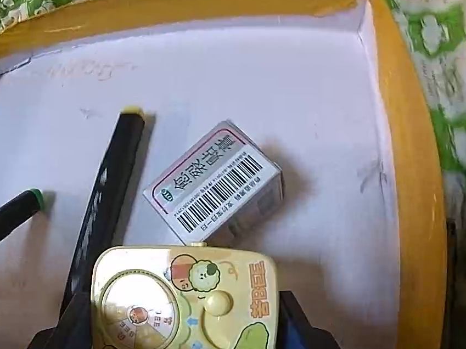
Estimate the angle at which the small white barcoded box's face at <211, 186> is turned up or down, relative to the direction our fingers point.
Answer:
39° up
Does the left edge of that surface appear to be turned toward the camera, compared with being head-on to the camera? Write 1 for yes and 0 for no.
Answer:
0
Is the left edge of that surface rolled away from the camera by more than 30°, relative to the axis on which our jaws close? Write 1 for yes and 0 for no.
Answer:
0
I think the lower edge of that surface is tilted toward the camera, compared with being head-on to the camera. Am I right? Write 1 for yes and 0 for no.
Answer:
1
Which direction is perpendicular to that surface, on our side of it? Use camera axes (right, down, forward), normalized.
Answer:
x=-0.10, y=-0.50, z=-0.86
